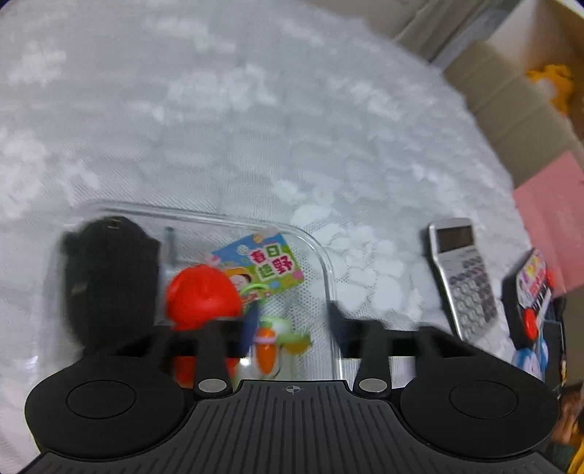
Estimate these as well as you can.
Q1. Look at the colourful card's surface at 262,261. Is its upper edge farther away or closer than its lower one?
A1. closer

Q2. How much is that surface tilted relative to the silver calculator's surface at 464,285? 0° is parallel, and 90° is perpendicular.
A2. 35°

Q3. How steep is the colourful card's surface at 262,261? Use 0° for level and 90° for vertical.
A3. 39°

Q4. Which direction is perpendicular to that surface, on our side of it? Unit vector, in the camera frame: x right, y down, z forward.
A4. (0.04, 0.10, -0.99)

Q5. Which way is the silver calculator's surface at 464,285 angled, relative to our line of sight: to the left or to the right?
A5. to the right

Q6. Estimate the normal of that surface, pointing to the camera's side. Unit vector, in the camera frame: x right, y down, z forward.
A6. (0.37, -0.38, -0.85)

